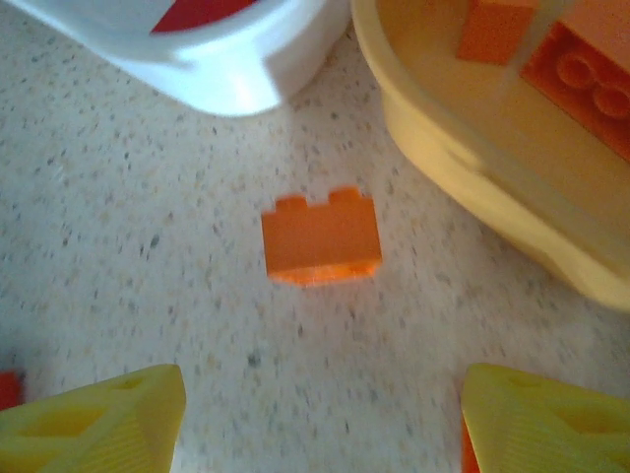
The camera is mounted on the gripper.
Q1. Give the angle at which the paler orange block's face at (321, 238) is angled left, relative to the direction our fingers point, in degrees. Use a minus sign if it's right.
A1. 8

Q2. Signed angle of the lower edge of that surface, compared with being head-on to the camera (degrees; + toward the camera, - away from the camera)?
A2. 11

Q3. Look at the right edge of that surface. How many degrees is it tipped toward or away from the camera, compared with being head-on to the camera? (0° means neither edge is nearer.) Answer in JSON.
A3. {"direction": "toward", "degrees": 7}

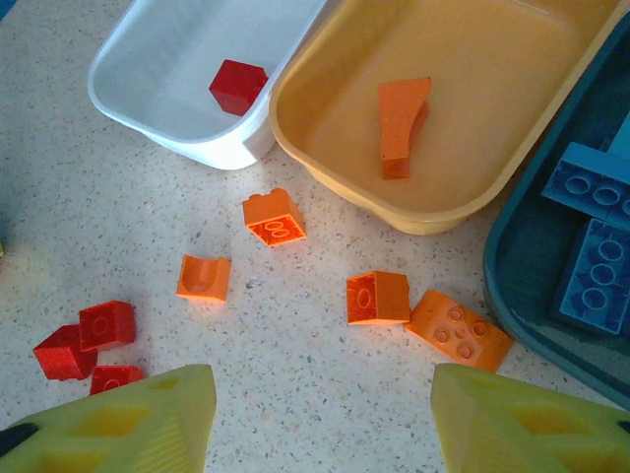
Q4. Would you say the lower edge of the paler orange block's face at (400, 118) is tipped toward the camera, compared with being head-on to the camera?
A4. Yes

